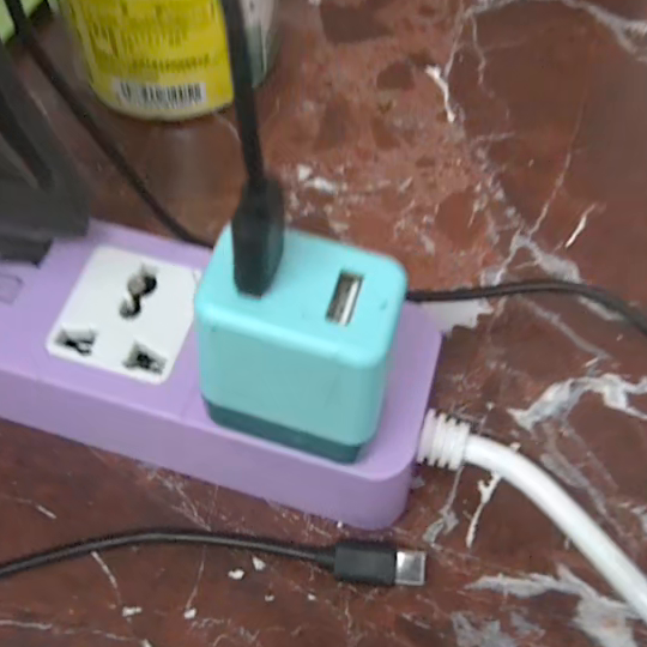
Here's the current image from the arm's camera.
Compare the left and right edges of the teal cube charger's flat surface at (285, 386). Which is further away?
left

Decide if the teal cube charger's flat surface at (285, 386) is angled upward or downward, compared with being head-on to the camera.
down

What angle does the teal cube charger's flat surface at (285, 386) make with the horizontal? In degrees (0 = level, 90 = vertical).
87 degrees

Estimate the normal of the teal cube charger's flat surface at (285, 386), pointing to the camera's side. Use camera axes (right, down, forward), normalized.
(-0.26, 0.78, -0.57)

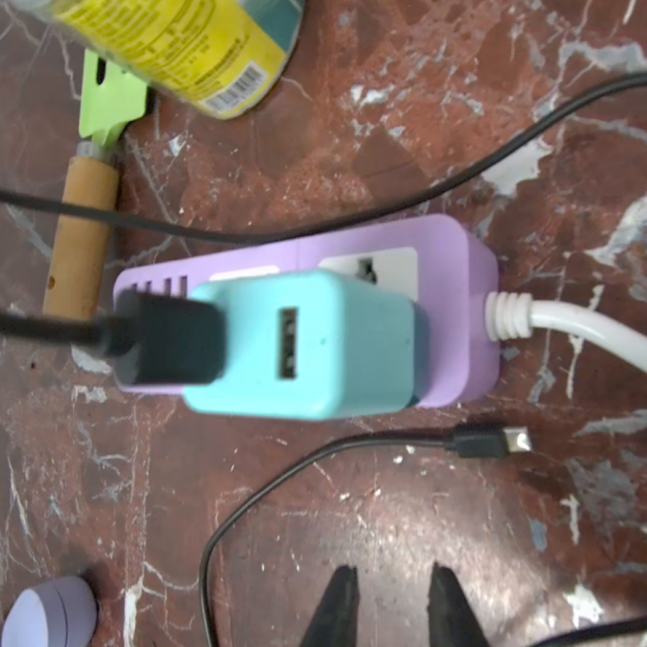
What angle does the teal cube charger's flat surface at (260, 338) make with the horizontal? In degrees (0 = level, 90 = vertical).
5 degrees

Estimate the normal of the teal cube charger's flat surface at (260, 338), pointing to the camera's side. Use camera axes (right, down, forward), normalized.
(-0.53, -0.10, -0.84)

